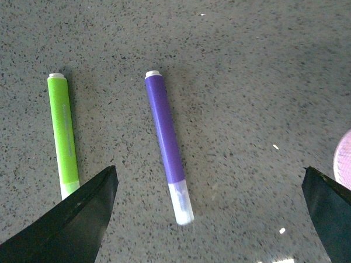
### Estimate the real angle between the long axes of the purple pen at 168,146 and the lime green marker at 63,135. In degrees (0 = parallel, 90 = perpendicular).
5°

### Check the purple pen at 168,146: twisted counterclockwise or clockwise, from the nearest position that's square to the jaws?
CCW

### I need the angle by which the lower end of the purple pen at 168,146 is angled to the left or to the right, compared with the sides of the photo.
right by 12°

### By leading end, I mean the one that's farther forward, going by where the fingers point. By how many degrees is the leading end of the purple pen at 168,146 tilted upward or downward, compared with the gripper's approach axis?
up by 59°

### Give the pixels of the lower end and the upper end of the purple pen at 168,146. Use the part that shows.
185,224 and 152,70

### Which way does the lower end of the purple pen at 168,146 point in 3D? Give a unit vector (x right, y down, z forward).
x=0.21, y=0.98, z=-0.01

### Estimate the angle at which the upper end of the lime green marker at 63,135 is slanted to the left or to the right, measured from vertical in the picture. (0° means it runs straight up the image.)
left by 6°

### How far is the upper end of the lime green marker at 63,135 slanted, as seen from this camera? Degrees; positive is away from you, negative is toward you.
4

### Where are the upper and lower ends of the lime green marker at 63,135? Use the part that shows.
57,73 and 71,197

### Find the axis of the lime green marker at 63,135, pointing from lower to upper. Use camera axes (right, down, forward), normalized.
x=-0.13, y=-0.99, z=0.03

